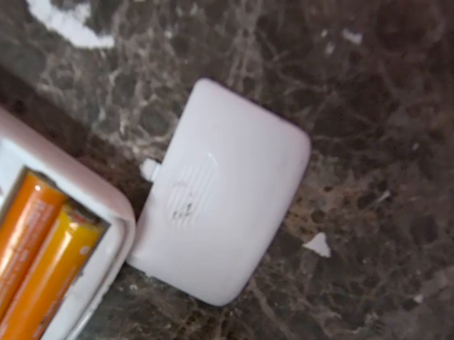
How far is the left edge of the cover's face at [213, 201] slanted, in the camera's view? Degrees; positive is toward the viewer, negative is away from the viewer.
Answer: 6
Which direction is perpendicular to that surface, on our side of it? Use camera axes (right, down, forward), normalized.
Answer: x=0.15, y=0.02, z=-0.99
